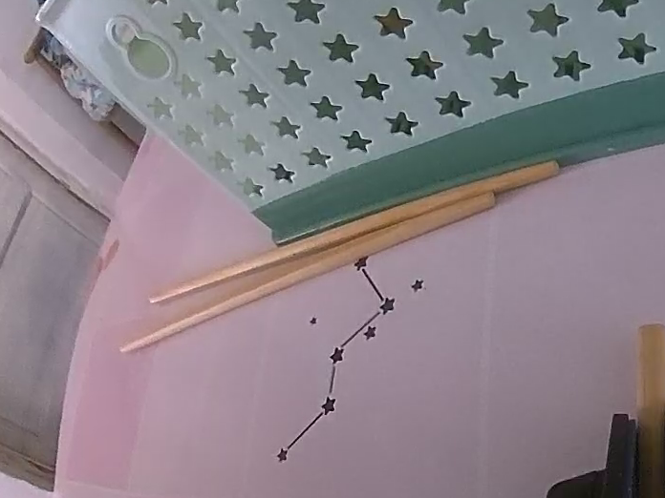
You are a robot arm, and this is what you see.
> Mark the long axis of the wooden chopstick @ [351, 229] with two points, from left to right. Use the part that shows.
[152, 304] and [559, 167]
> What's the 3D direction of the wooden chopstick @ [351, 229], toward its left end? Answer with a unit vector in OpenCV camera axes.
[-0.70, 0.21, 0.68]
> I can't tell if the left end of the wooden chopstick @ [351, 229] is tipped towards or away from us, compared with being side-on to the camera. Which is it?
away
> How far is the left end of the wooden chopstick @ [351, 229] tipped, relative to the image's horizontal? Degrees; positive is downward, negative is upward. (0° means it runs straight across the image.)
19
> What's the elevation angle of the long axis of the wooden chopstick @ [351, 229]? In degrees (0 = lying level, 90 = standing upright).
1 degree
